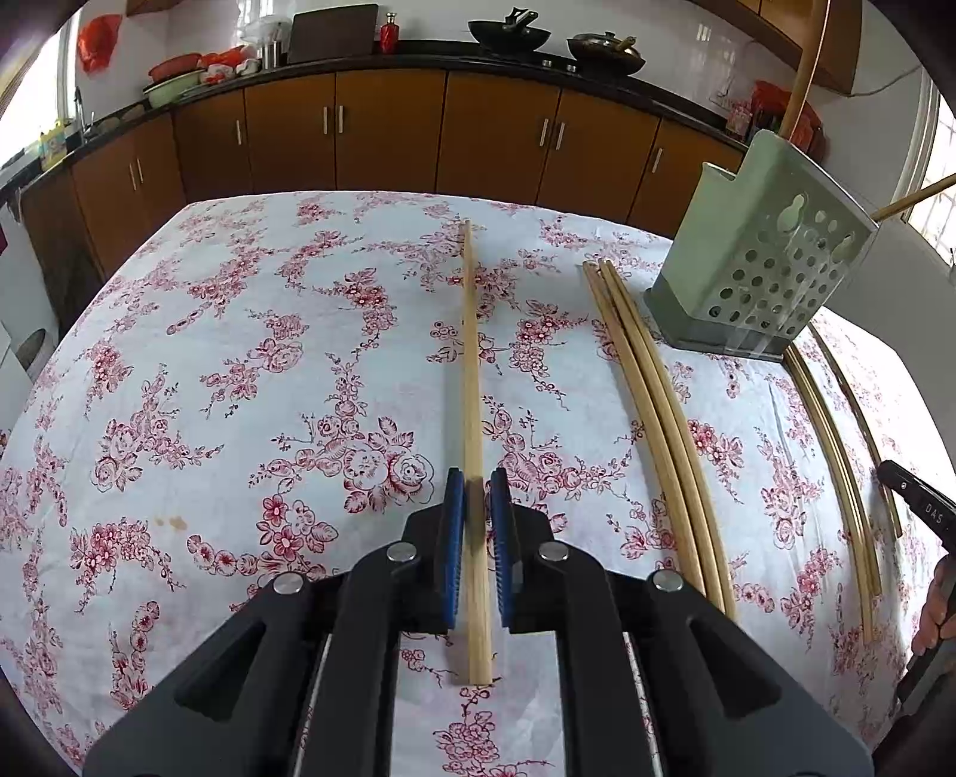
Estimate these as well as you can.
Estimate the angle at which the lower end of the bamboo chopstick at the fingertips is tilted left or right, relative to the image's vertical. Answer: 2 deg right.
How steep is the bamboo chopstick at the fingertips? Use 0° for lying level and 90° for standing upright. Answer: 0 deg.
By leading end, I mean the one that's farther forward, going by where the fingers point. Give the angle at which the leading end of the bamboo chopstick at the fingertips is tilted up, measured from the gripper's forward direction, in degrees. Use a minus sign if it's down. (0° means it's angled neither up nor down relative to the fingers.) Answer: 36
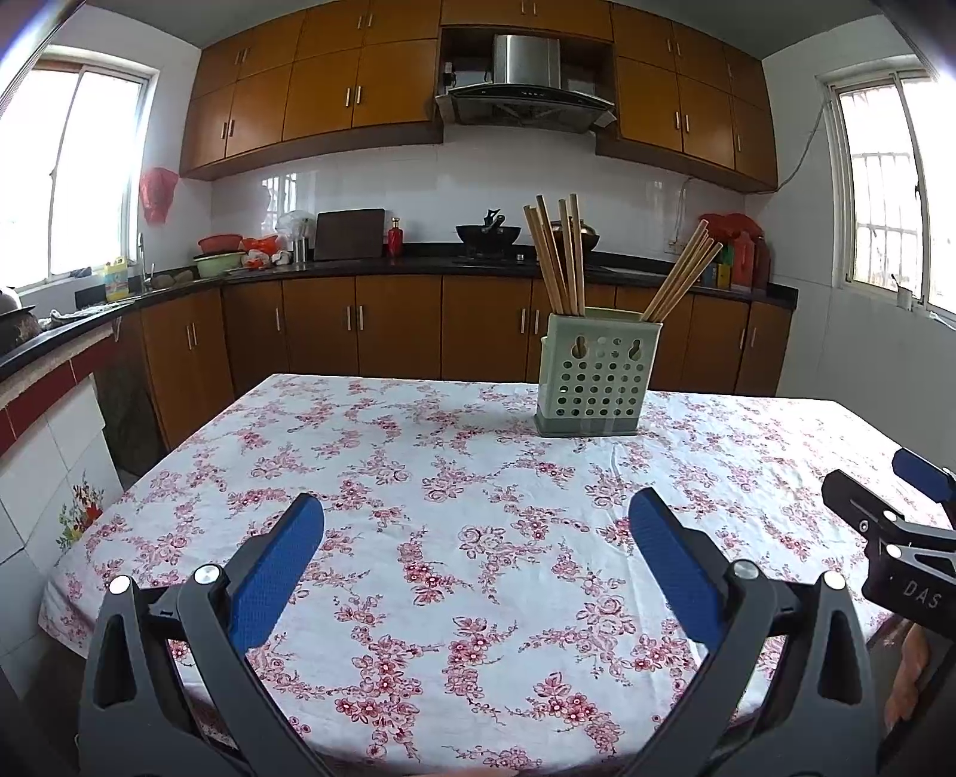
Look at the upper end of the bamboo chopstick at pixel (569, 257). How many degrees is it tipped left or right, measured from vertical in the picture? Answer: 6 deg left.
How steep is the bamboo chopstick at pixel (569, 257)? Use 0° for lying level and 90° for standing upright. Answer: 62 deg.
